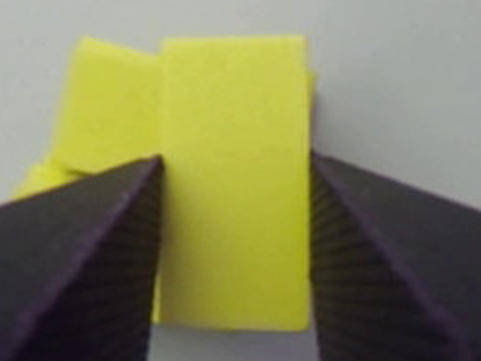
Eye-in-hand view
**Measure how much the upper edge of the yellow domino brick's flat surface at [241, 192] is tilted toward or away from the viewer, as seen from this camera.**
Toward the viewer by 3 deg.

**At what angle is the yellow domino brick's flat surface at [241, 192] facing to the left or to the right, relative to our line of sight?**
To the left by 6 deg.

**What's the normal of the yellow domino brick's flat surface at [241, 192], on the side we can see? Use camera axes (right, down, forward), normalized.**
x=-0.10, y=0.04, z=-0.99

